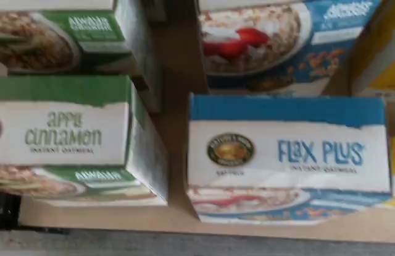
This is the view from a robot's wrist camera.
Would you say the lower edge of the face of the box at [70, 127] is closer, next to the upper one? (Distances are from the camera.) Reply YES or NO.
YES

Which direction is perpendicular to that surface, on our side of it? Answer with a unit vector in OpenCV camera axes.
x=-0.03, y=-0.32, z=-0.95

